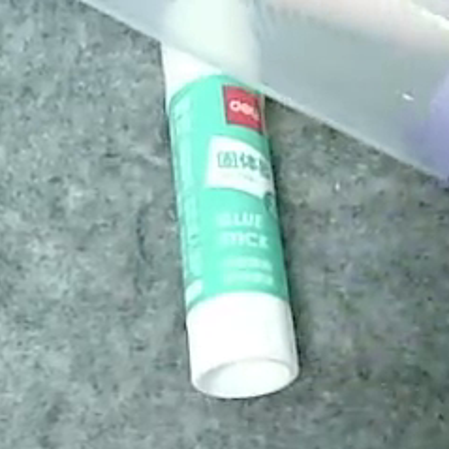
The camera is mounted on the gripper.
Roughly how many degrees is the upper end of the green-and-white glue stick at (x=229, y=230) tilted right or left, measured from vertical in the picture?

Left by 7°

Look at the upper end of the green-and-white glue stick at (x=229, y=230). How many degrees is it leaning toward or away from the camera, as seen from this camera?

Away from the camera by 32°

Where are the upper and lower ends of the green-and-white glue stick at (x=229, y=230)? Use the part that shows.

(x=206, y=43) and (x=251, y=397)

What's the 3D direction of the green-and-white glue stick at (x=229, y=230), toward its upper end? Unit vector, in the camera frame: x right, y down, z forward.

[-0.11, -0.85, 0.51]

